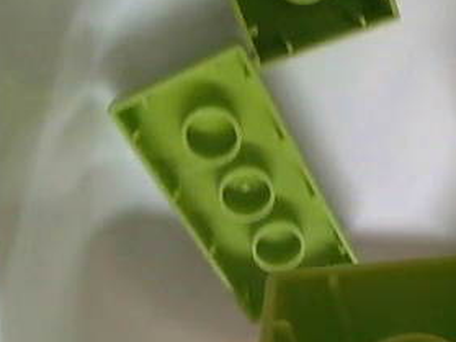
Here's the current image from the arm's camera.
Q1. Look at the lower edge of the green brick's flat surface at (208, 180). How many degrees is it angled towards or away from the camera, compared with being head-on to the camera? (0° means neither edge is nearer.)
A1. 21° away.

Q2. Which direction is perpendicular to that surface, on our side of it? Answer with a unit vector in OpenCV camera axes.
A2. [0.05, 0.34, -0.94]

